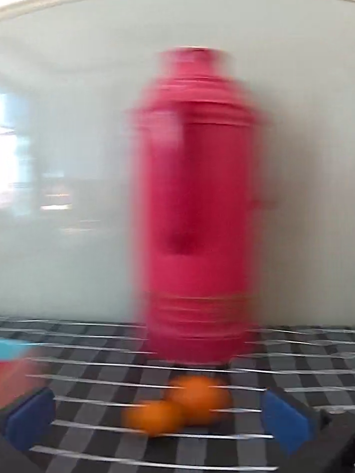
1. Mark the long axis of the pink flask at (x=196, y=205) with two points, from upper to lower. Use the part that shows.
(x=193, y=47) and (x=193, y=365)
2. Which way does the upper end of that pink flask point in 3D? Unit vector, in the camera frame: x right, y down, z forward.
x=0.00, y=-0.99, z=-0.16
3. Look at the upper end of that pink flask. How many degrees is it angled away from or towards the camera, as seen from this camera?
Towards by 5 deg
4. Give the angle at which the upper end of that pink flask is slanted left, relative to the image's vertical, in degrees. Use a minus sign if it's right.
0
